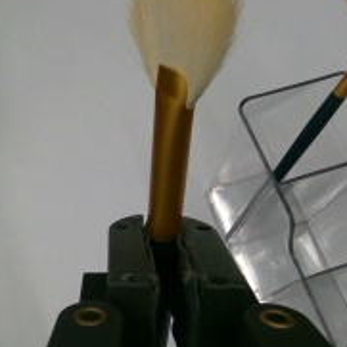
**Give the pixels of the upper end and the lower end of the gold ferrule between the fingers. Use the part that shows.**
<175, 66> and <166, 241>

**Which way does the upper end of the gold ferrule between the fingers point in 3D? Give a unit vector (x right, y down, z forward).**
(0.05, -0.93, -0.37)

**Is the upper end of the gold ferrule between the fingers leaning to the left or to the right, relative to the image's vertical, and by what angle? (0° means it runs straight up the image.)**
Right by 3 degrees

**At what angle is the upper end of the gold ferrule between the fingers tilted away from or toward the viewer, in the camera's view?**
Toward by 21 degrees

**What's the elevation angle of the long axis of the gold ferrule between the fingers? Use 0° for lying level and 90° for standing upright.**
48 degrees

